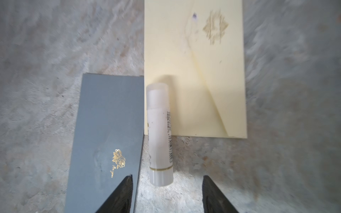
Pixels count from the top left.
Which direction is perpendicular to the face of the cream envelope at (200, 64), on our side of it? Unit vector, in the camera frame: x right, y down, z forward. (-0.23, -0.11, -0.97)
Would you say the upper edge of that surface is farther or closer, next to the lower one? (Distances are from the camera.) Farther.
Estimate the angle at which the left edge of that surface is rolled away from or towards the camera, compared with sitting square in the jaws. Away by 17 degrees.
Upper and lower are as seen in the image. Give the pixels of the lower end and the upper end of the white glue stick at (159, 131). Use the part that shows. (162, 186) and (156, 82)
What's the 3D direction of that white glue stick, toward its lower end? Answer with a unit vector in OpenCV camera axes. (0.07, 1.00, -0.06)
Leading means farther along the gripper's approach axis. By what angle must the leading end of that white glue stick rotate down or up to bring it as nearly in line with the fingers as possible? Turn it down by 63 degrees.
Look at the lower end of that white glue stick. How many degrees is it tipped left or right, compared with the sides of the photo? Right by 3 degrees.
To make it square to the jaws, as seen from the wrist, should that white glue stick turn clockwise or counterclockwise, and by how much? Turn it clockwise by 4 degrees.
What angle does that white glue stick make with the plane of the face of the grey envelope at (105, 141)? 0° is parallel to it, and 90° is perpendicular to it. 5 degrees.
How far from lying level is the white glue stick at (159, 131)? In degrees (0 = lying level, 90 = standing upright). 4 degrees.
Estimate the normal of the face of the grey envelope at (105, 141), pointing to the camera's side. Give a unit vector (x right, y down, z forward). (-0.24, -0.13, -0.96)
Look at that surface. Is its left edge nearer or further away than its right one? Further away.
